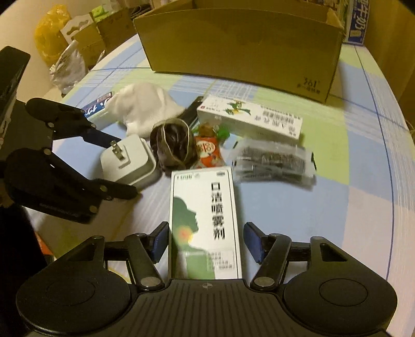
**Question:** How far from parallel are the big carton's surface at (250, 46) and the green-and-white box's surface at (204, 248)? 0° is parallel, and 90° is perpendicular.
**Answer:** 87°

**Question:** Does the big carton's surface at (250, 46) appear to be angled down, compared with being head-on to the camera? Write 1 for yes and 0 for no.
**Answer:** 1

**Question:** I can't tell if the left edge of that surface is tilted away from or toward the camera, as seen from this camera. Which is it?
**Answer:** Away from the camera

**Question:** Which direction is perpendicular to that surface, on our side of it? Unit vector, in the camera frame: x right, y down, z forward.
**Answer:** [-0.42, 0.81, -0.40]

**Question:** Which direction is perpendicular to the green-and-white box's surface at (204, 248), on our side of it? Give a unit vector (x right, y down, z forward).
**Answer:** [-0.12, -0.54, -0.83]

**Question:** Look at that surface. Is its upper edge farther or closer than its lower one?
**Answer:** Farther

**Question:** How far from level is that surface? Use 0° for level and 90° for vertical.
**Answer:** 1°

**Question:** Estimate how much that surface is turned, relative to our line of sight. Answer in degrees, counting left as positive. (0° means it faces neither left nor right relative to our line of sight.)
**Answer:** 8

